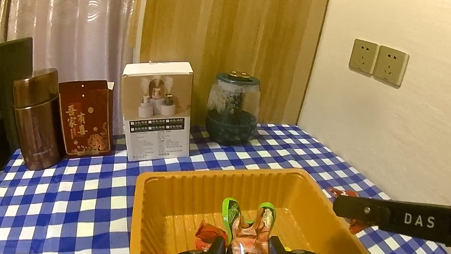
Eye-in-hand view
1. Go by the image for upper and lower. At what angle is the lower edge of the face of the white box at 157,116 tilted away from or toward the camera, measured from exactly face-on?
21 degrees away
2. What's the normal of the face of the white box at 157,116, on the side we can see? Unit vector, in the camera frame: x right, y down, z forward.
(0.27, 0.41, -0.87)
